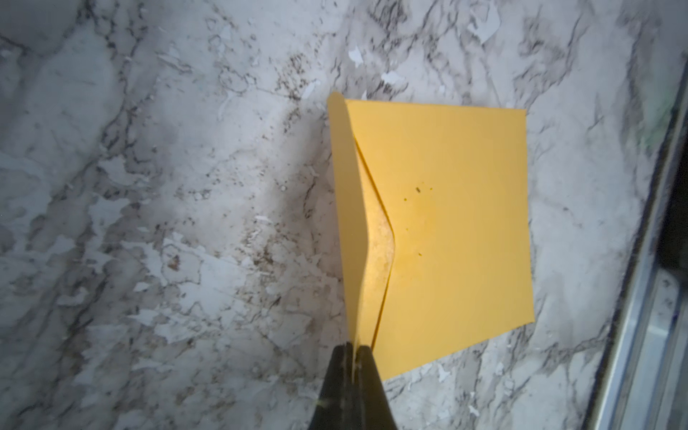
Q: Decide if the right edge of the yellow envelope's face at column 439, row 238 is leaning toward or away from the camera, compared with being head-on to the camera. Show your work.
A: Normal (right, down, forward): x=0.29, y=0.00, z=-0.96
Result: away
